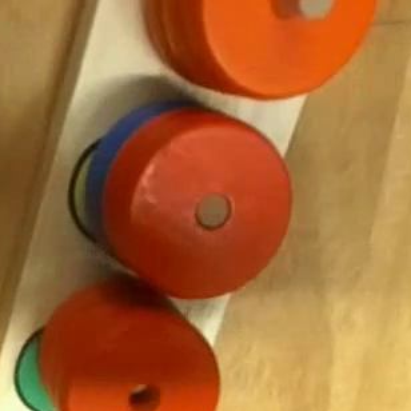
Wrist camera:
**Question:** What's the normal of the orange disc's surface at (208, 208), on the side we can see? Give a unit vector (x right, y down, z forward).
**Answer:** x=0.33, y=0.18, z=-0.93

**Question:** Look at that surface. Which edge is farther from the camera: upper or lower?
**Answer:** the lower edge

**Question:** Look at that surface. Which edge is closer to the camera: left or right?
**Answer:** the left edge

